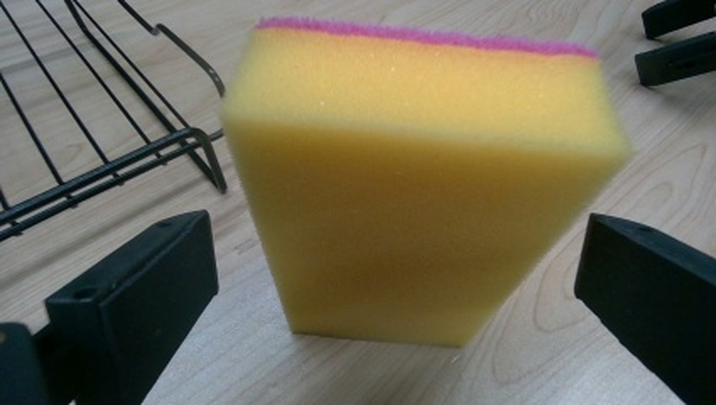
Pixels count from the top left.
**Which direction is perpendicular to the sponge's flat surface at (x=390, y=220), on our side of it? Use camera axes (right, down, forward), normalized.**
x=-0.08, y=0.79, z=-0.61

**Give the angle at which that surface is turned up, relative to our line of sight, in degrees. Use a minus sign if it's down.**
-55

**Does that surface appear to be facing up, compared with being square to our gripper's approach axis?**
No.

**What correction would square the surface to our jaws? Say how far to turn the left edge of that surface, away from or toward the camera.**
Turn it 4° toward the camera.

